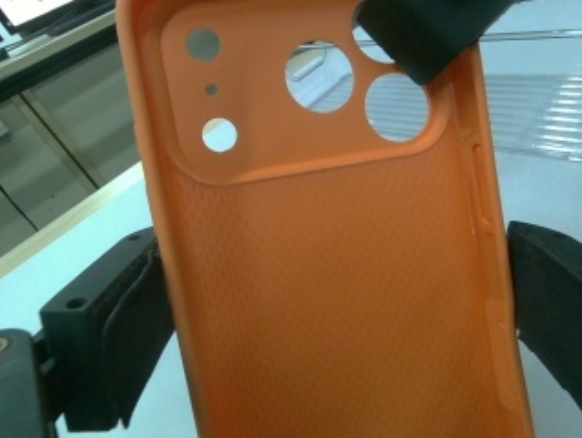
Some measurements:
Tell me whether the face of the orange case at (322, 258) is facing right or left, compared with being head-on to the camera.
Right
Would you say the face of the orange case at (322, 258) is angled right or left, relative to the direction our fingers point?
Right
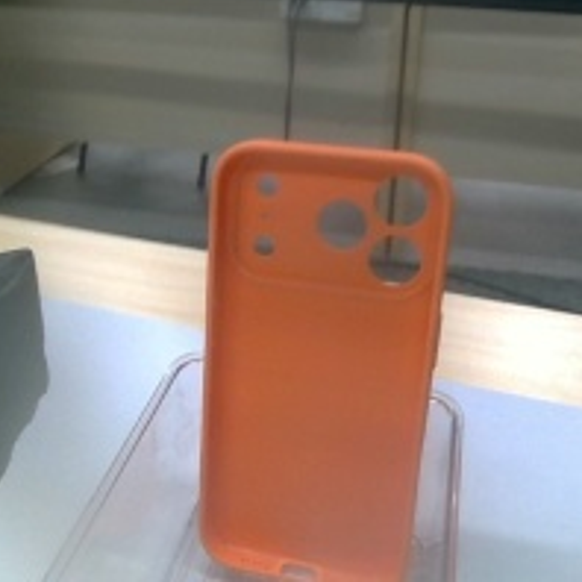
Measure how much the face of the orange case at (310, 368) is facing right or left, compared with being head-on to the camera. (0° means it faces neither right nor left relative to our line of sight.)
12° left
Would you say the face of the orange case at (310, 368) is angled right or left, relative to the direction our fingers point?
Left
